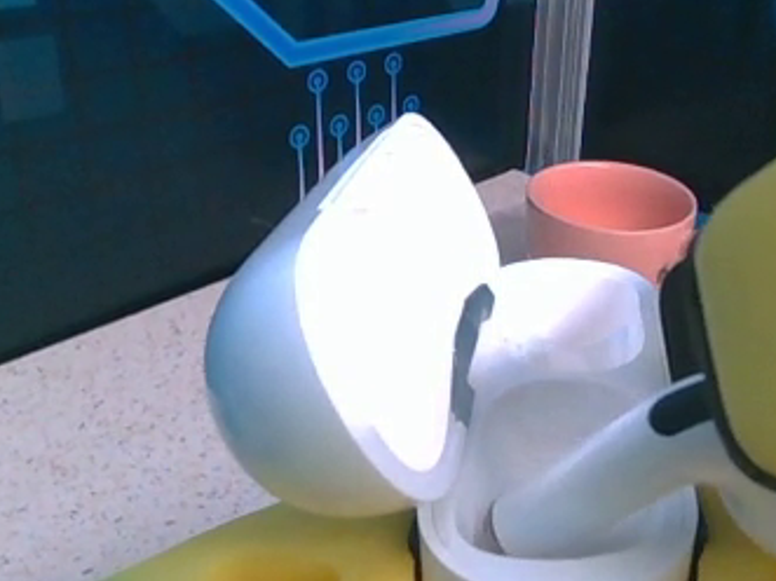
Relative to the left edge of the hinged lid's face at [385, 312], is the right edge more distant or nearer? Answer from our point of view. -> More distant
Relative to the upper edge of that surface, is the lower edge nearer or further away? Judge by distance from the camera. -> Nearer
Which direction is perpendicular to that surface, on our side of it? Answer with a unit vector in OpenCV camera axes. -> [0.83, -0.41, -0.37]
